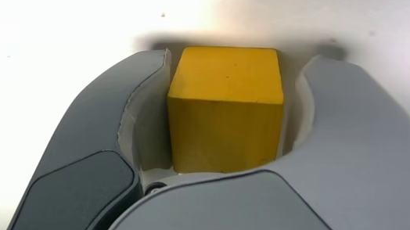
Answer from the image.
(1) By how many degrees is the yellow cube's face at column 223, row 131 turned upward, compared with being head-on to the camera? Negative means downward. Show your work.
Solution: Normal (right, down, forward): x=-0.09, y=0.55, z=-0.83
Result: -37
